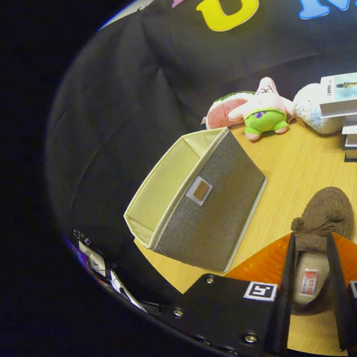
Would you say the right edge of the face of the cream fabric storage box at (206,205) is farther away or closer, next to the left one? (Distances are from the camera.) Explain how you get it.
Normal (right, down, forward): [0.44, 0.05, -0.90]
Result: farther away
